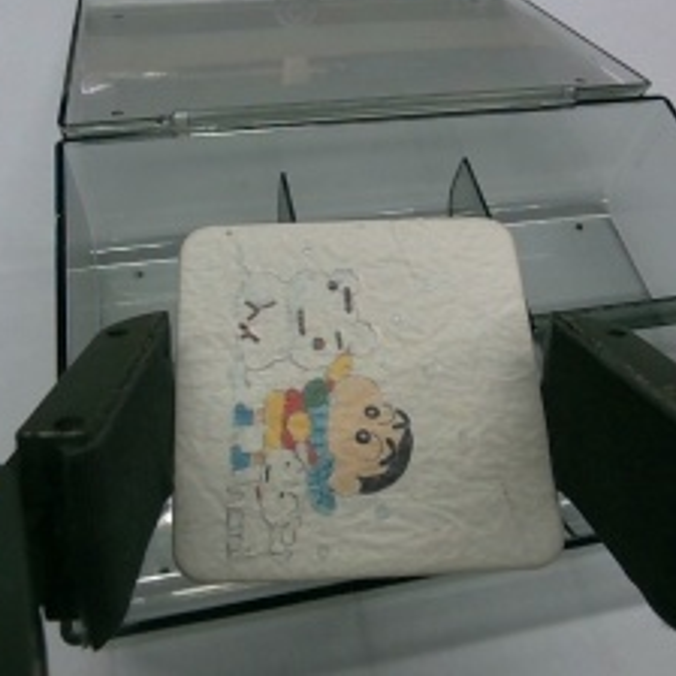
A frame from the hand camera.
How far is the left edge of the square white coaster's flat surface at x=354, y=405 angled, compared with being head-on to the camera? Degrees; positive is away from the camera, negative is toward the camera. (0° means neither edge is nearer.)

-5

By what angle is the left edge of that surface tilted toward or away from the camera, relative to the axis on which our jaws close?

toward by 1°

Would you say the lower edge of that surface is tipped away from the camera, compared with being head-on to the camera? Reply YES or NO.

NO

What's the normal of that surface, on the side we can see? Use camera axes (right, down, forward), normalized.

(0.06, -0.30, -0.95)

